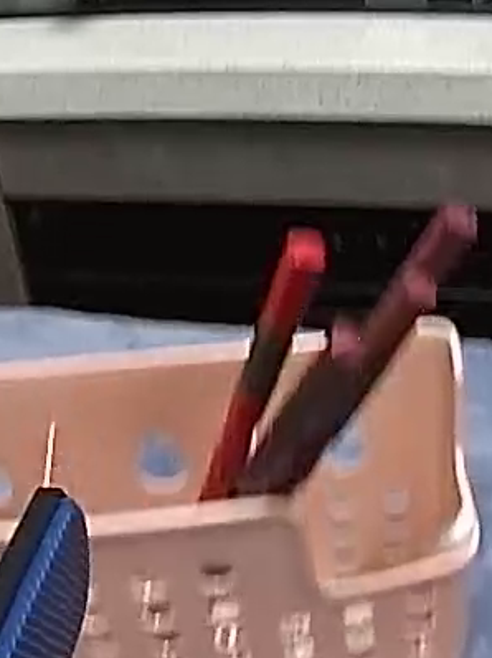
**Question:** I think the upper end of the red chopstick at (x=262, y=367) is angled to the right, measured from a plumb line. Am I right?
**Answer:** Yes

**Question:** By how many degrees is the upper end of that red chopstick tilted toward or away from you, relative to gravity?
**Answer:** 9° toward

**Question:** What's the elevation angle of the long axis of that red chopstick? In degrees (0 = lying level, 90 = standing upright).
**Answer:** 69°

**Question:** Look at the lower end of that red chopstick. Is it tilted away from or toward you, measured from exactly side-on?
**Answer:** Away

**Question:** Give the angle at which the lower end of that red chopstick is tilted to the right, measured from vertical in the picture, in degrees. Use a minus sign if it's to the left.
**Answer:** -21

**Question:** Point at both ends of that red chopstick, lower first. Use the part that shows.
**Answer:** (x=210, y=503) and (x=314, y=231)

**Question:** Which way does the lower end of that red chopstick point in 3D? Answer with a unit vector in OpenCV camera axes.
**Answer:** x=-0.24, y=0.69, z=0.68

